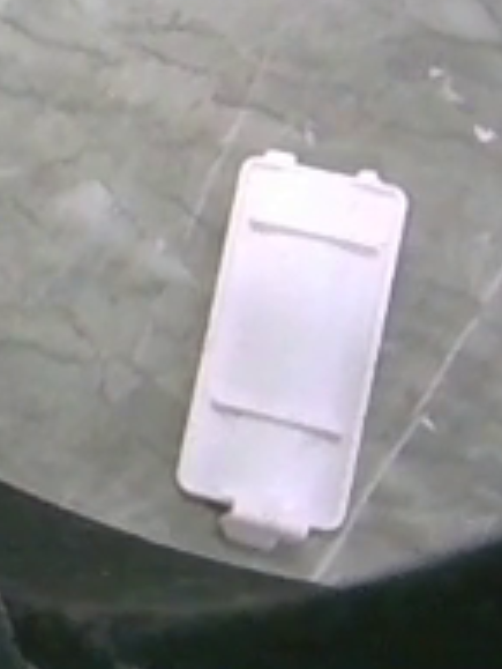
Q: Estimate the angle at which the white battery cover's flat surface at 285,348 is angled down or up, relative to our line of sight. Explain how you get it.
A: Normal (right, down, forward): (0.25, -0.01, -0.97)
Result: 0°
